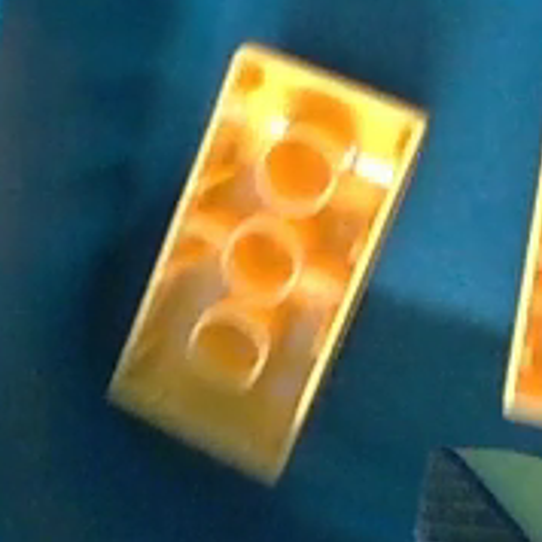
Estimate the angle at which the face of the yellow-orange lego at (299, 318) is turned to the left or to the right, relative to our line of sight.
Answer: 9 degrees to the left
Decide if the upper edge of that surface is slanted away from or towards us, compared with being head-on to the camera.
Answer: towards us
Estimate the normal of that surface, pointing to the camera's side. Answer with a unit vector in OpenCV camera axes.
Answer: [-0.18, 0.20, -0.96]
